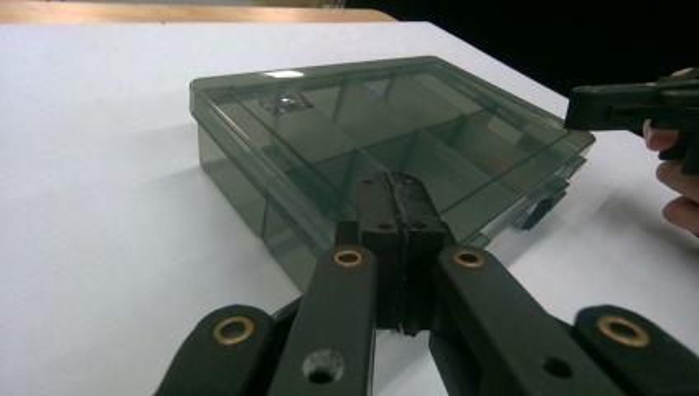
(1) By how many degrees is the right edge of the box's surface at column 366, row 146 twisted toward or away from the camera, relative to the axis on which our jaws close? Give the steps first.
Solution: Normal (right, down, forward): (0.24, -0.75, -0.62)
Line between the fingertips: (1.00, 0.00, 0.00)
Result: 14° away from the camera
